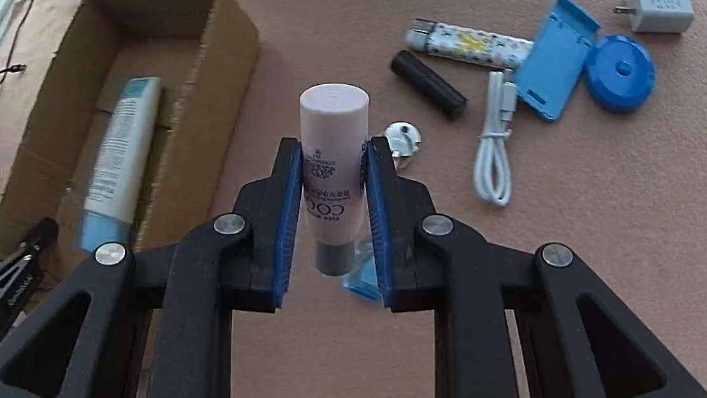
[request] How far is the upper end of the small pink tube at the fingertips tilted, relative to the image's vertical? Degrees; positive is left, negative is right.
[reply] 0
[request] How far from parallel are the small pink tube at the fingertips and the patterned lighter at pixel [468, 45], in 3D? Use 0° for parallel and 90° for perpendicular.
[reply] 83 deg
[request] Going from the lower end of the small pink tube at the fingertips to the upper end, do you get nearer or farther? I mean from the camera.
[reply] nearer
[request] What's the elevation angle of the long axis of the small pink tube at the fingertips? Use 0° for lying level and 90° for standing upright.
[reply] 41 deg
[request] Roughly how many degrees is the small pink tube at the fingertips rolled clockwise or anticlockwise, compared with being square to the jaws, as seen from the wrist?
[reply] anticlockwise by 1 deg
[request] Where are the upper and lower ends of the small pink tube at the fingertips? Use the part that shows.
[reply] [334, 83] and [335, 276]
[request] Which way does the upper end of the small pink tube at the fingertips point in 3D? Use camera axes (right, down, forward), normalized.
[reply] x=0.01, y=-0.84, z=-0.54
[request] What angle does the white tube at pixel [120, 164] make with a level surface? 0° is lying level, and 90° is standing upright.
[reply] 2 deg
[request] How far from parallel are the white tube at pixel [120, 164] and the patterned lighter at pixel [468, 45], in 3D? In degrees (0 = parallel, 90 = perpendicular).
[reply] 69 deg
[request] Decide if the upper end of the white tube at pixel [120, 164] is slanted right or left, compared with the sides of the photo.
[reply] right
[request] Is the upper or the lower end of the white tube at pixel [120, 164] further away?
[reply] upper
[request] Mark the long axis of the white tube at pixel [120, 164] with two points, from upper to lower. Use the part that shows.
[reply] [145, 72] and [102, 257]
